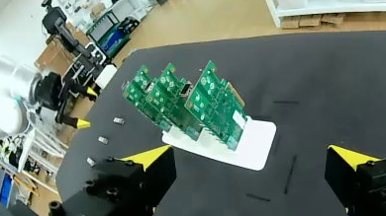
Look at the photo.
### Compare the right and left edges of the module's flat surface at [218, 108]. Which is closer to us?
left

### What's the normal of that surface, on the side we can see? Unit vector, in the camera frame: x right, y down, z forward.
x=0.70, y=0.09, z=-0.71

